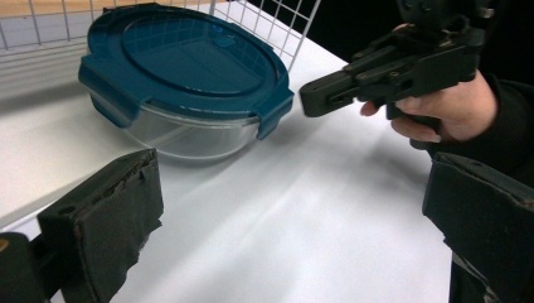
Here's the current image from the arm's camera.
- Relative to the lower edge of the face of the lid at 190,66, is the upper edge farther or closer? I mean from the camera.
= farther
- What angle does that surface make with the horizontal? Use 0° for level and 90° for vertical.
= 4°
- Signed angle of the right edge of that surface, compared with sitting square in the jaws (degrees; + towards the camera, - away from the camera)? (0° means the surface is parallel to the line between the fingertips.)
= -18
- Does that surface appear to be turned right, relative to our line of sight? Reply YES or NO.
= YES
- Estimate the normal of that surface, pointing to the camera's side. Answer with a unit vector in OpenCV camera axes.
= [0.31, -0.63, -0.71]
